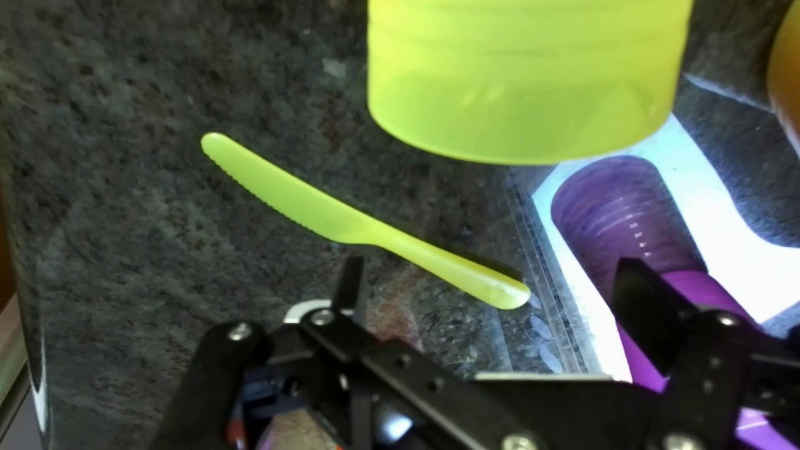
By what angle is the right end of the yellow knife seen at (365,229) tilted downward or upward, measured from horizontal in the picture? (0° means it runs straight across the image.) 25 degrees down.
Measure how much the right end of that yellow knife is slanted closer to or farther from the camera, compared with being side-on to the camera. 23 degrees farther.
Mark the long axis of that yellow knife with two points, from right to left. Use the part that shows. (526,303) and (195,151)
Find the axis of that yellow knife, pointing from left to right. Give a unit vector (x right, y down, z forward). (0.83, 0.40, 0.40)
